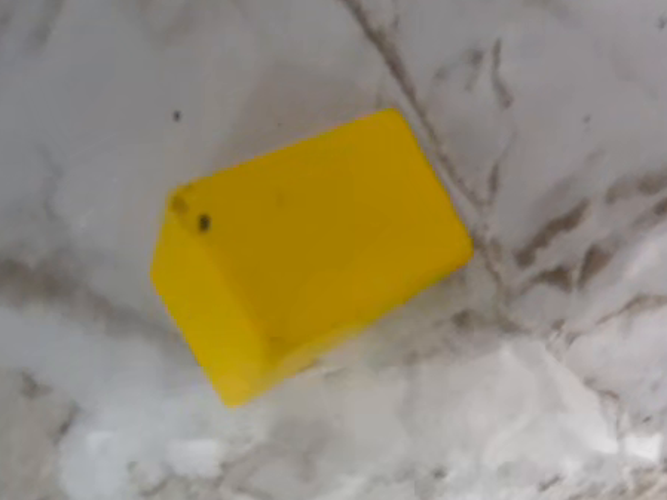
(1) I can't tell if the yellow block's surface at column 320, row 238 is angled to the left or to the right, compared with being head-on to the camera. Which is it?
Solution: Right
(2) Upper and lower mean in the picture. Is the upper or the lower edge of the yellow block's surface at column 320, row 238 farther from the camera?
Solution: Upper
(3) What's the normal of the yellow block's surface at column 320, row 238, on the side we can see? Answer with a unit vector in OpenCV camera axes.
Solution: x=0.20, y=-0.31, z=-0.93
